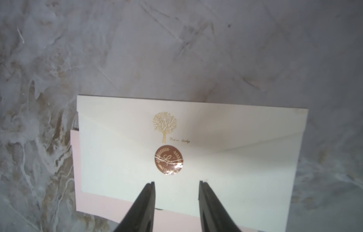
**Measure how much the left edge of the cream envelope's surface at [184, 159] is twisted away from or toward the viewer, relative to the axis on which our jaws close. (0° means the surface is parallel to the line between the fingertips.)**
11 degrees away

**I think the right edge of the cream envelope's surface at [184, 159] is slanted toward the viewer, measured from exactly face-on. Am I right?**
yes

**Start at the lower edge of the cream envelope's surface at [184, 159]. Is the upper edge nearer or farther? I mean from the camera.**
nearer

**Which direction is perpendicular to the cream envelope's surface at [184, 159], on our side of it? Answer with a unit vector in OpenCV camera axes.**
x=-0.17, y=0.20, z=-0.96

